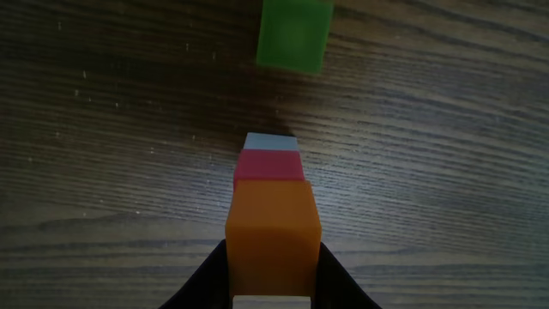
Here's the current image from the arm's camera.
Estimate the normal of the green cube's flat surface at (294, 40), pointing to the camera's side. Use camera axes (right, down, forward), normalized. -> (-0.04, 0.39, -0.92)
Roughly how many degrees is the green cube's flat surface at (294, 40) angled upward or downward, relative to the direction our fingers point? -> 4 degrees up
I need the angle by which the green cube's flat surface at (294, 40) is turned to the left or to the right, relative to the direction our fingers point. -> 0 degrees
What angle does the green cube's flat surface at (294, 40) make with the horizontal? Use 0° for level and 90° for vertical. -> 3 degrees
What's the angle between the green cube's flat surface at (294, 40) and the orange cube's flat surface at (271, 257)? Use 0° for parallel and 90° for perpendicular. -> 7 degrees
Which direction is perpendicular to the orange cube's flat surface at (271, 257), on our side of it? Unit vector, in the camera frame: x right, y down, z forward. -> (-0.03, 0.27, -0.96)
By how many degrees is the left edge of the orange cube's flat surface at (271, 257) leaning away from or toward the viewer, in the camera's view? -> 3 degrees away
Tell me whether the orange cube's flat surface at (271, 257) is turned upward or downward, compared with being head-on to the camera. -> down
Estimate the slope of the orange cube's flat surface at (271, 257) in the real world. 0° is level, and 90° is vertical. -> 6 degrees
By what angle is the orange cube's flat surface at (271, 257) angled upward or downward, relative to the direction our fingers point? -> 11 degrees up
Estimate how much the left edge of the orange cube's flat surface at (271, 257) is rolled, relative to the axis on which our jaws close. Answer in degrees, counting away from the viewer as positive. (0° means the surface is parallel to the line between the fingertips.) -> -1
